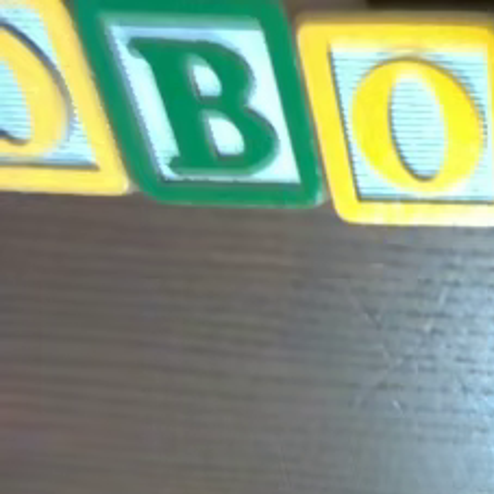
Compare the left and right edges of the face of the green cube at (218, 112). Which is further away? Left.
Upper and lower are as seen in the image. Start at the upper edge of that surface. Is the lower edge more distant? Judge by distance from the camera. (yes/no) Yes.
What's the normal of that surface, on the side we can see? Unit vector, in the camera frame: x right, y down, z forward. [-0.48, 0.34, -0.81]
